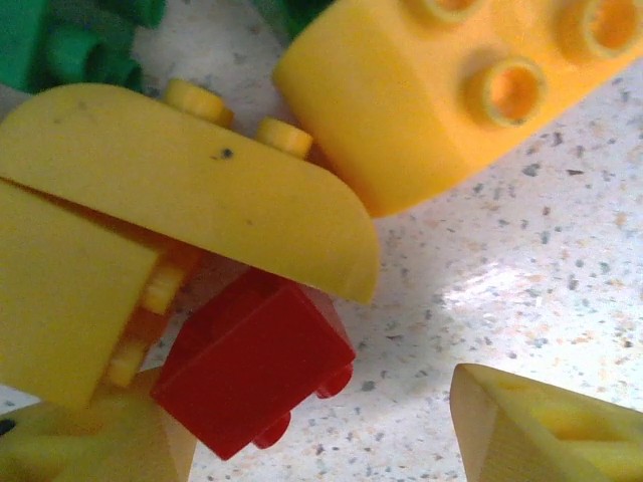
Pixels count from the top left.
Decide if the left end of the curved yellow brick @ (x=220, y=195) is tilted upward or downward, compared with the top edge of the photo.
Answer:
Up
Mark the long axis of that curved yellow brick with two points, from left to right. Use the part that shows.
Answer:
(x=7, y=108) and (x=385, y=262)
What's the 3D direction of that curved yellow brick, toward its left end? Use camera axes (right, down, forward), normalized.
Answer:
x=-0.91, y=-0.37, z=-0.17
